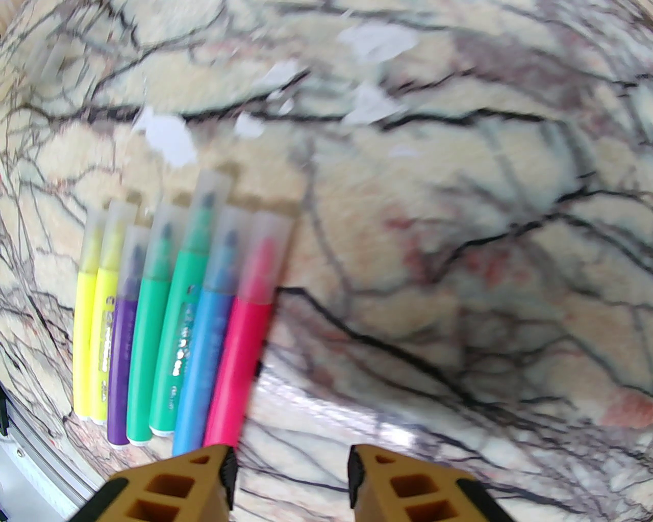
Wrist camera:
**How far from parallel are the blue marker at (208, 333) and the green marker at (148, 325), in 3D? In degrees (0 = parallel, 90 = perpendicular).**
2°

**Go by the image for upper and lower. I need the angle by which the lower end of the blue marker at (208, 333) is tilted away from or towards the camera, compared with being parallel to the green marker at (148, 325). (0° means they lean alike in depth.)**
away by 2°

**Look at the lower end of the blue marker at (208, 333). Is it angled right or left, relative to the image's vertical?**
left

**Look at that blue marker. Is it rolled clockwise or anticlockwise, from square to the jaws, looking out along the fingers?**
clockwise

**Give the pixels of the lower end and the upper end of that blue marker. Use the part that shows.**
(185, 458) and (238, 207)

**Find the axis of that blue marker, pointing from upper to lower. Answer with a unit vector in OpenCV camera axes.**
[-0.26, 0.97, 0.02]

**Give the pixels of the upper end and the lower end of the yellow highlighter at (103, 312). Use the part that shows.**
(122, 201) and (99, 423)

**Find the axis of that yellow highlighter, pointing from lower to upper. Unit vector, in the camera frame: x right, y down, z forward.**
[0.23, -0.97, -0.02]

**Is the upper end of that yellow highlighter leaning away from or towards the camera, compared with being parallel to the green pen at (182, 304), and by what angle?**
towards by 1°

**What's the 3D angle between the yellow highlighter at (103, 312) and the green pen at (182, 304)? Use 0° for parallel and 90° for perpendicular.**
2°

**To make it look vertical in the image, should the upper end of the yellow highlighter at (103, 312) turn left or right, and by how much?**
turn it left by 6°

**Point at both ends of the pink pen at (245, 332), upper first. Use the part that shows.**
(275, 213) and (219, 449)

